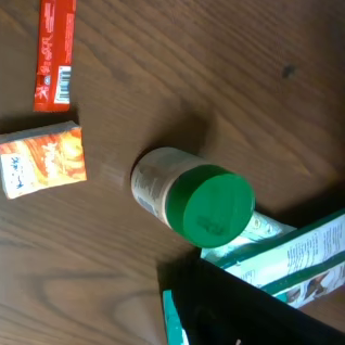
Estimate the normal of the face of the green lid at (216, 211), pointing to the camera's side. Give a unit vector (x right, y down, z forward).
(0.54, 0.29, -0.79)
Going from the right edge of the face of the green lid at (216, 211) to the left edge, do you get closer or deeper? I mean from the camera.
closer
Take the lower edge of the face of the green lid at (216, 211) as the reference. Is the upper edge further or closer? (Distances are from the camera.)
closer
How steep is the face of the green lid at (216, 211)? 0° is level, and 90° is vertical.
3°
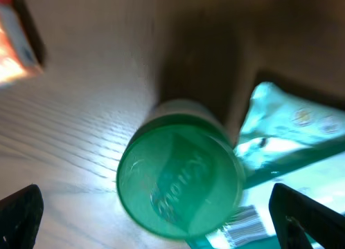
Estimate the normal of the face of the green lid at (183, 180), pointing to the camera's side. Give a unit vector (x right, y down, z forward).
(-0.03, 0.16, -0.99)
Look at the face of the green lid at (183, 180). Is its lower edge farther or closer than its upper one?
farther
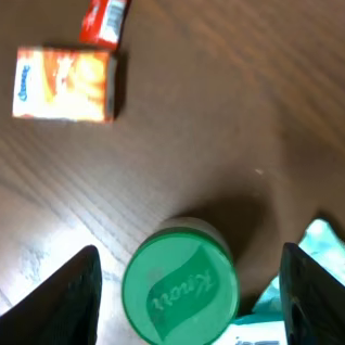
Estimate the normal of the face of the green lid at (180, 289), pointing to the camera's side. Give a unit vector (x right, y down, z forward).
(-0.13, -0.02, -0.99)
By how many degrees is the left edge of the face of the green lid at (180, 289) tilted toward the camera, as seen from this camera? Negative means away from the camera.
-6
